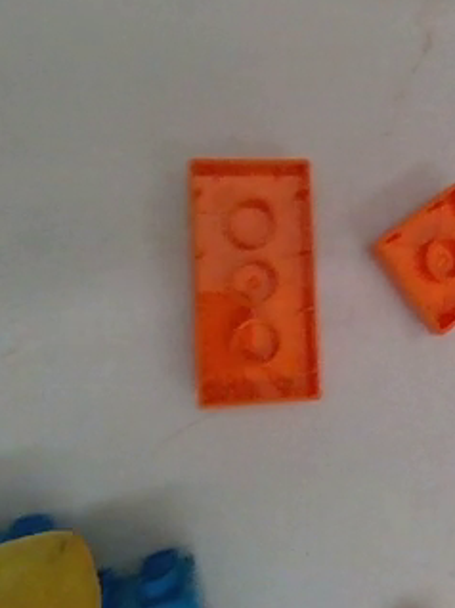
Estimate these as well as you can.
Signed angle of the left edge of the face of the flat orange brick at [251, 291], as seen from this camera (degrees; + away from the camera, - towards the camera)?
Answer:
-7
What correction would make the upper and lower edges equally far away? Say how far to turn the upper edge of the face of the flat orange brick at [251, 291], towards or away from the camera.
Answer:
Turn it 6 deg towards the camera.
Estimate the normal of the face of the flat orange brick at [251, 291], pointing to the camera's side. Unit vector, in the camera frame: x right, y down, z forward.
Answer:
[0.09, -0.09, -0.99]
